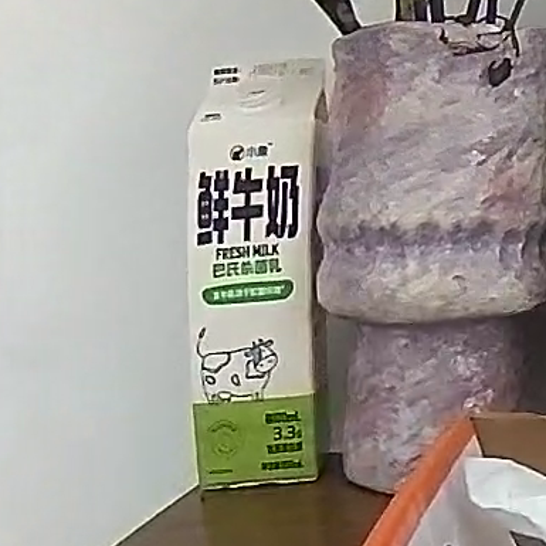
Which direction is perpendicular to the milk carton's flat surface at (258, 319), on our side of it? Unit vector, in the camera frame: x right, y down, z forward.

(-0.17, 0.08, -0.98)

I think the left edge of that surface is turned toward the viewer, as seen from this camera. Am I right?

no

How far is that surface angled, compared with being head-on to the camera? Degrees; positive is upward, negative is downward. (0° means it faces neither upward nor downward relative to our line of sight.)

-7

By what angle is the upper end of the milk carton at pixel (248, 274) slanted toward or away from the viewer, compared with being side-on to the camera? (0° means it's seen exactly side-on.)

toward the viewer by 4°

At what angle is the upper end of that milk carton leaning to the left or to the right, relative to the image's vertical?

to the left by 1°

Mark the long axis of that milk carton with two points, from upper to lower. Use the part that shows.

(255, 62) and (259, 486)

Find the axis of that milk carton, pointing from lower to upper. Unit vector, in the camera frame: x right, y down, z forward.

(-0.05, -1.00, -0.07)

